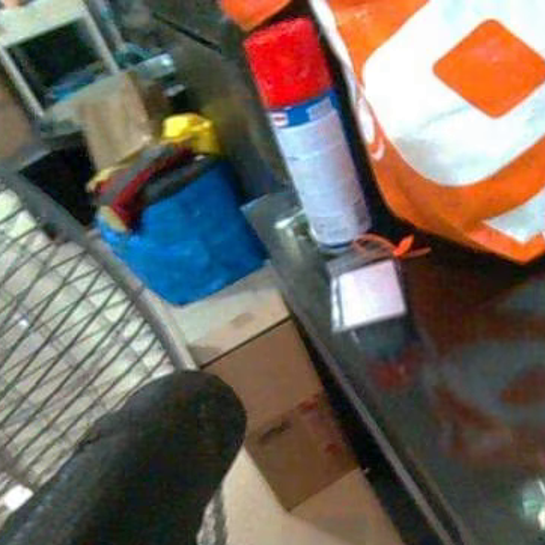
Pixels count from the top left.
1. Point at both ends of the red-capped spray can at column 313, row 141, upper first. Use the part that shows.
column 275, row 23 and column 348, row 246
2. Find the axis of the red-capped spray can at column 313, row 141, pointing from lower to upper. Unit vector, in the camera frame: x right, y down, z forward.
[-0.34, -0.77, -0.54]
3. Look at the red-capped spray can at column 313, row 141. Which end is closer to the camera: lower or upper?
The upper end
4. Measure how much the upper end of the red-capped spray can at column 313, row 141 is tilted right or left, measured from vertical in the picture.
18 deg left
